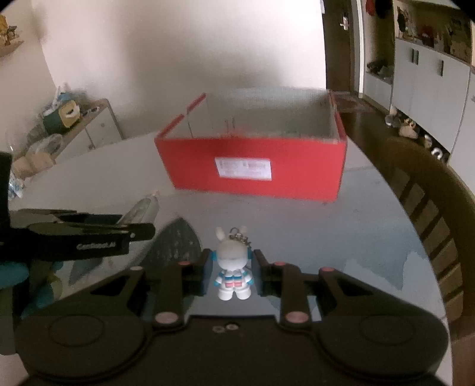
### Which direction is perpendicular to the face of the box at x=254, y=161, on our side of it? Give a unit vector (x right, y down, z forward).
x=-0.26, y=0.74, z=-0.63

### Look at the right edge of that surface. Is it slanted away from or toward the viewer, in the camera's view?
Toward

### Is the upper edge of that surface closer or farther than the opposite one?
Closer

